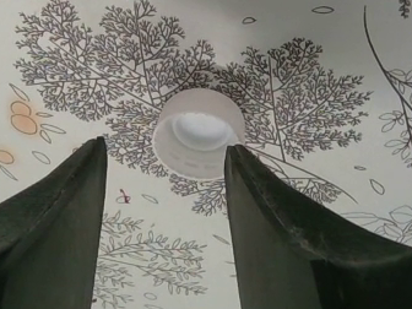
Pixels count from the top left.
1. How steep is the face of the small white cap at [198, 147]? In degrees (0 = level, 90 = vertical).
30°
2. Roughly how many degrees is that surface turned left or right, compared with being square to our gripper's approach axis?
5° left
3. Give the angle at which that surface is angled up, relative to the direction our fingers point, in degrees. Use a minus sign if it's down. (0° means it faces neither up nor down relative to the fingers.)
43
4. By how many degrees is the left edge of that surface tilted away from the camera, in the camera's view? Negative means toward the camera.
0
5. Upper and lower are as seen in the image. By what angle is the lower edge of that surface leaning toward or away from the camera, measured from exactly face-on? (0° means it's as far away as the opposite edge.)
14° away from the camera
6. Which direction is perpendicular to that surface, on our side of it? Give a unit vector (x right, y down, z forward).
(0.01, 0.25, -0.97)
